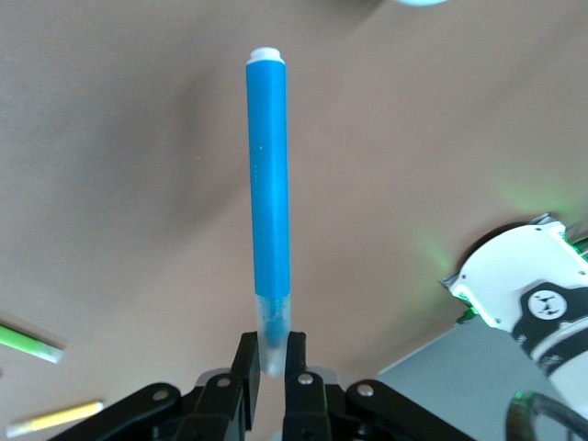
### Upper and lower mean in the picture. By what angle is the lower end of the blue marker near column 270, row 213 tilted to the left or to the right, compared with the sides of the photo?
1 degree right

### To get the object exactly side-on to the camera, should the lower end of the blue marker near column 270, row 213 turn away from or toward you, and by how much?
turn it 18 degrees toward me

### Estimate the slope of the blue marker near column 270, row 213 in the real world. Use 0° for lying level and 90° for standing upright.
26 degrees

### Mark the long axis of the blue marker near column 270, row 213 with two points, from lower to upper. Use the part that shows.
column 274, row 376 and column 266, row 48

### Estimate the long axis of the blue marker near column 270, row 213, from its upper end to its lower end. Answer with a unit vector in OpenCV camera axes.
(0.00, 0.96, 0.27)

